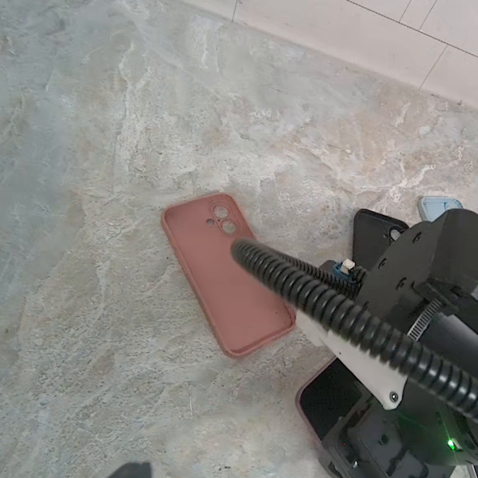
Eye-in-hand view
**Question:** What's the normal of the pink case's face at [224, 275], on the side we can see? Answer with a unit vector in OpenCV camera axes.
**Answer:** x=0.23, y=-0.50, z=-0.83

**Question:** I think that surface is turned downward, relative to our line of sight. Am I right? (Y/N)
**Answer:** N

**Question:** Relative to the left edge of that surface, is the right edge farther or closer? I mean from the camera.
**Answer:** farther

